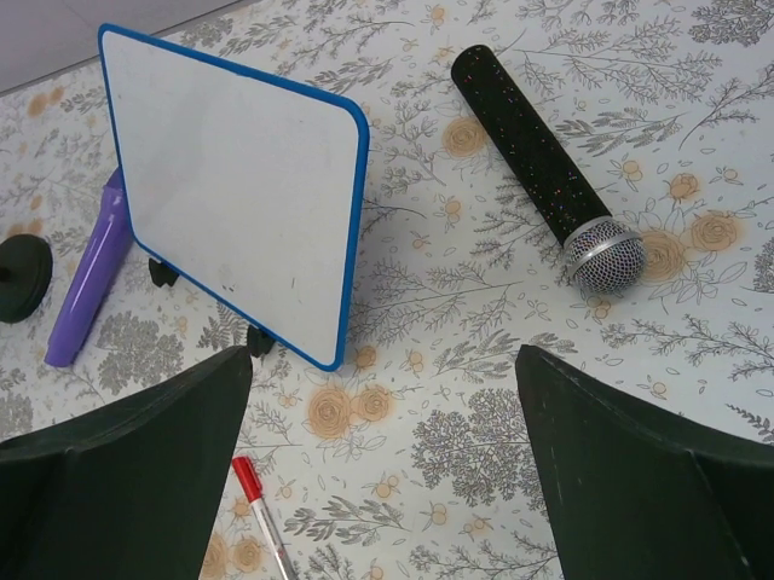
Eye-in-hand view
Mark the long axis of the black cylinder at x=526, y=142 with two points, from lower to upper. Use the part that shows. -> x=586, y=230 and x=463, y=51
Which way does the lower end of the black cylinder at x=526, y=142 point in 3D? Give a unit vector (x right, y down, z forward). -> (0.38, 0.84, -0.38)
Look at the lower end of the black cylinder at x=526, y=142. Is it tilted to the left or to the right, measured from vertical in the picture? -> Right
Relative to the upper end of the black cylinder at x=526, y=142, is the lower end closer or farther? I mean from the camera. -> Closer
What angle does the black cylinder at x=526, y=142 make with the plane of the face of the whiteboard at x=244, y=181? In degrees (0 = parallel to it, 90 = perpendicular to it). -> 21 degrees
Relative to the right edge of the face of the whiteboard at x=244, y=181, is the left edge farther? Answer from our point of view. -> Yes
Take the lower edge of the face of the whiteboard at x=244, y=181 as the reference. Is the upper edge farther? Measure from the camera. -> No
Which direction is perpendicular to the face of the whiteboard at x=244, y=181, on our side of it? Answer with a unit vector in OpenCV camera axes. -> (-0.59, 0.36, -0.72)
